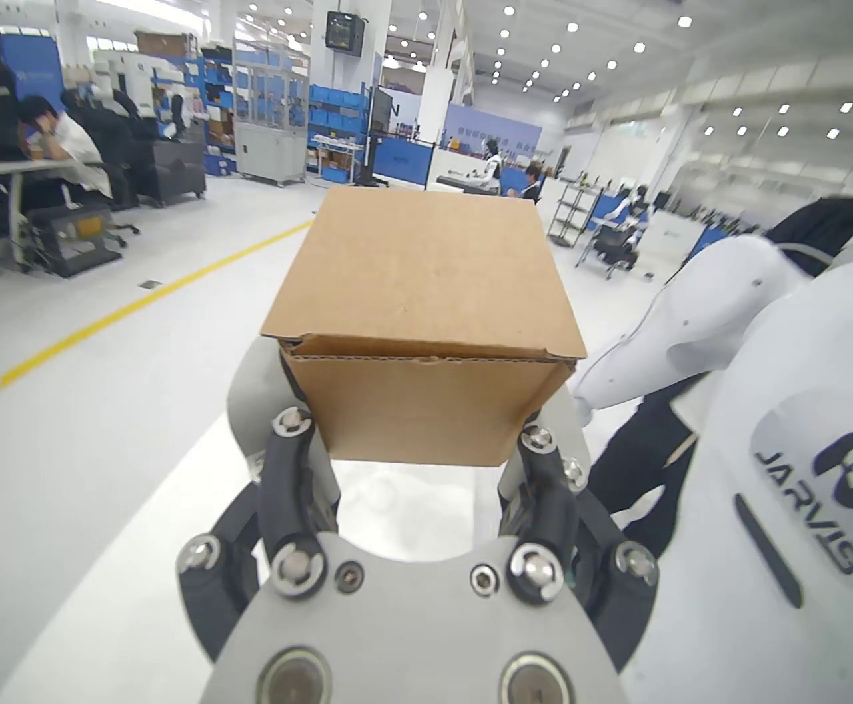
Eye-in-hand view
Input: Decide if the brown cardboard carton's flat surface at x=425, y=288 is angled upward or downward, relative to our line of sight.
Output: Up
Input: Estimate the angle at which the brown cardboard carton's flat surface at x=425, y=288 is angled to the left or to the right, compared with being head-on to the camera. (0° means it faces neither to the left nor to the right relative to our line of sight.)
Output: Right by 6 deg
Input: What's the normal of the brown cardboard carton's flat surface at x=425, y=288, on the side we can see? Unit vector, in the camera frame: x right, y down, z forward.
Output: (0.08, -0.62, -0.78)
